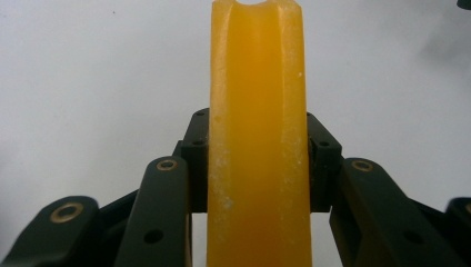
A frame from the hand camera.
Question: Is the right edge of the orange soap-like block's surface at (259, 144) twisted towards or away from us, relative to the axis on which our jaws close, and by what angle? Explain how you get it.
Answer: Normal (right, down, forward): [0.01, -0.20, -0.98]
Line between the fingertips: [1.00, 0.00, 0.00]
Result: Away by 1 deg

